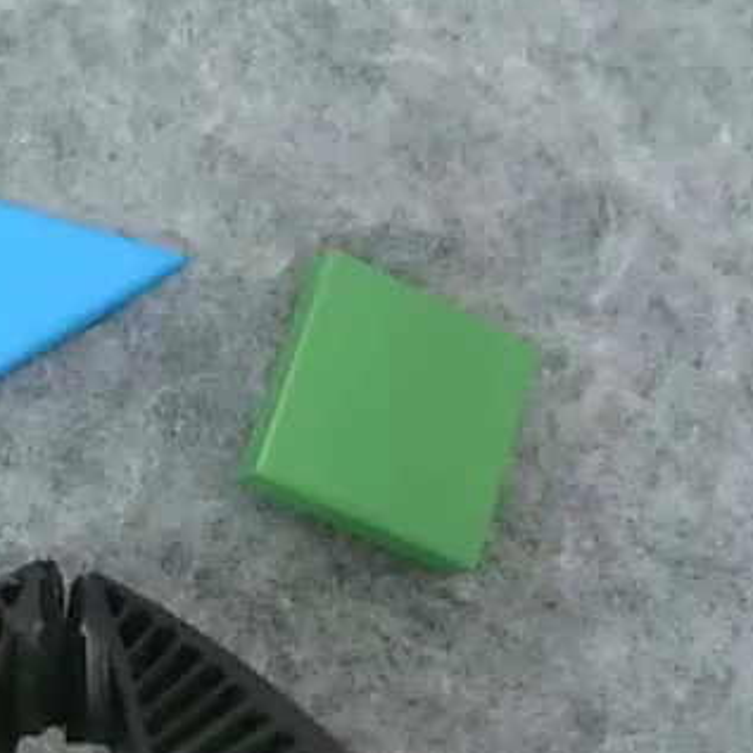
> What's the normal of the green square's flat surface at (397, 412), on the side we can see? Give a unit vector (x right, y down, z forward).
[0.42, -0.22, -0.88]
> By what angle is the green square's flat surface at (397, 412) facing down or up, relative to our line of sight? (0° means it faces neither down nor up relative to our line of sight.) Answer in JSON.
{"direction": "up", "degrees": 12}
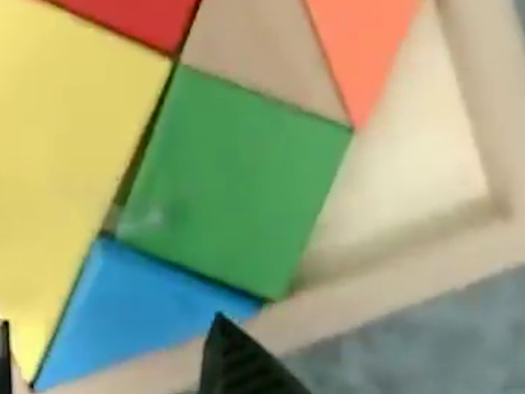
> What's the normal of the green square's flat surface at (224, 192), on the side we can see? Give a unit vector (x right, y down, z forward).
[0.22, 0.12, -0.97]
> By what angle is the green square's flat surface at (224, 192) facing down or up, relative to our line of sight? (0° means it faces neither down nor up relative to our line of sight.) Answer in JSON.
{"direction": "down", "degrees": 7}
